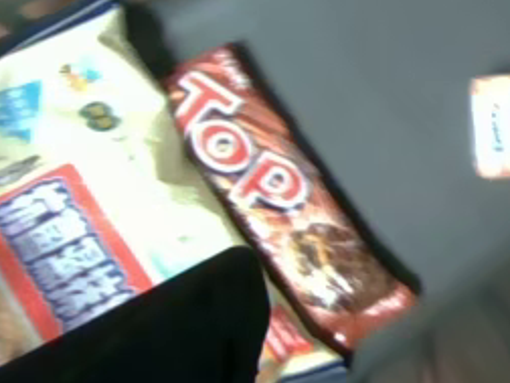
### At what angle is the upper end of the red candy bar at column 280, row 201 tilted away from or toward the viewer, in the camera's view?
away by 11 degrees

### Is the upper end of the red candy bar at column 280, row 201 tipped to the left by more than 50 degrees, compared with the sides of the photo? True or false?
false

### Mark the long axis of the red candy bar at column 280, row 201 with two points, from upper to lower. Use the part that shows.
column 190, row 61 and column 369, row 337

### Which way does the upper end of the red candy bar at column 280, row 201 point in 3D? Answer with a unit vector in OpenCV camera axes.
x=-0.51, y=-0.83, z=0.21

